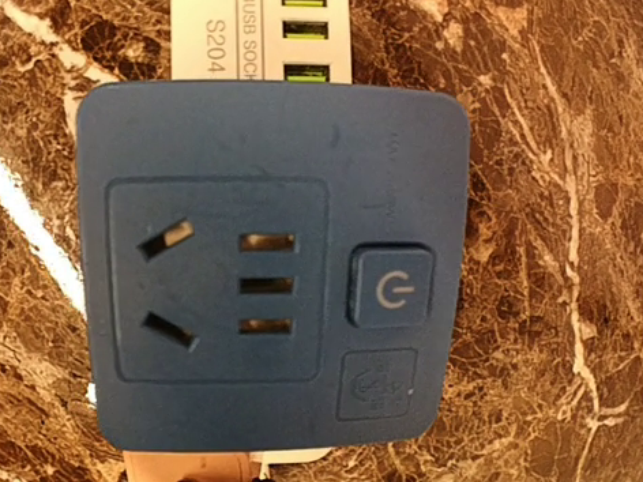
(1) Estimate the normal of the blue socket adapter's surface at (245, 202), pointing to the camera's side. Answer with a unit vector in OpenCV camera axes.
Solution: x=0.21, y=0.19, z=-0.96
